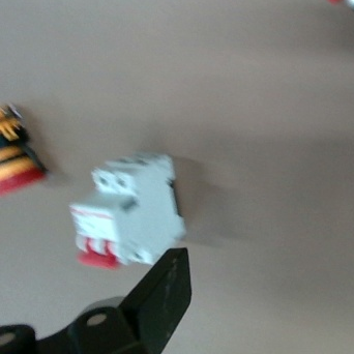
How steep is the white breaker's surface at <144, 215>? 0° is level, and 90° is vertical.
90 degrees
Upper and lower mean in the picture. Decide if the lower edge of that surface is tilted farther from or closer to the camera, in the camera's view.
farther
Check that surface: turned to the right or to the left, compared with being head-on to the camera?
right
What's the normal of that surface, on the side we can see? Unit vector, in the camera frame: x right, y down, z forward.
(0.78, 0.08, -0.62)
